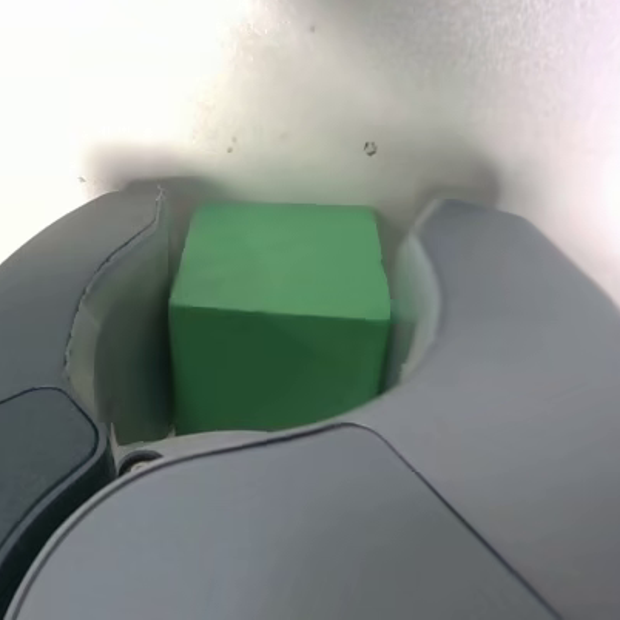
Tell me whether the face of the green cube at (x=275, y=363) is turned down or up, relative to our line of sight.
down
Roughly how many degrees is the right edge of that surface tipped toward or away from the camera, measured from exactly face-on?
toward the camera by 3 degrees
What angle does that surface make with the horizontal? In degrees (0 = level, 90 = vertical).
4 degrees
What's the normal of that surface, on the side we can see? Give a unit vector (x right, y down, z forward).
[0.01, 0.55, -0.84]
